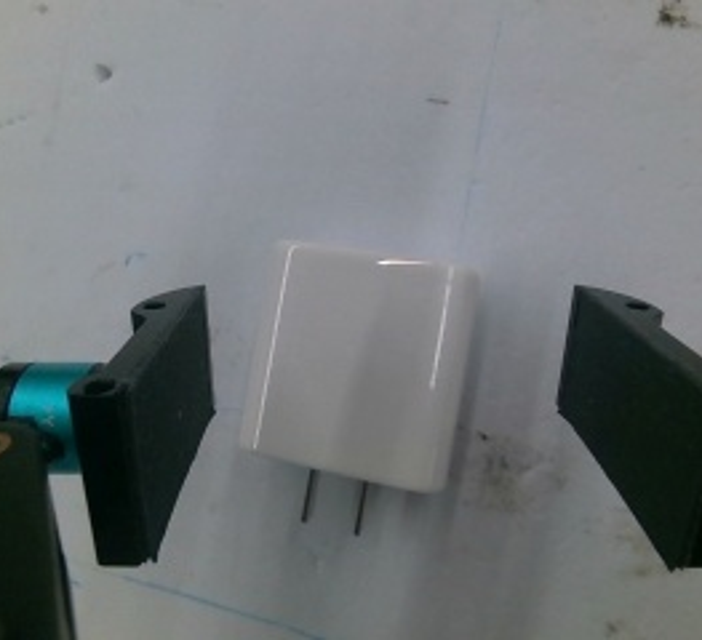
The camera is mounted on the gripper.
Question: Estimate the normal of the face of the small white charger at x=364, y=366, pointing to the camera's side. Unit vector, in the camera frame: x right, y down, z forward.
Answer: x=-0.21, y=-0.06, z=-0.98

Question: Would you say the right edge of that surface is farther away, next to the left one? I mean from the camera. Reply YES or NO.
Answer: NO

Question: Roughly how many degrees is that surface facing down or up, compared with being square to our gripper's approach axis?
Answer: up by 22 degrees

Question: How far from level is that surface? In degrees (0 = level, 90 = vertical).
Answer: 1 degree

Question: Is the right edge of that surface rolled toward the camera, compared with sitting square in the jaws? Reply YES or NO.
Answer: YES

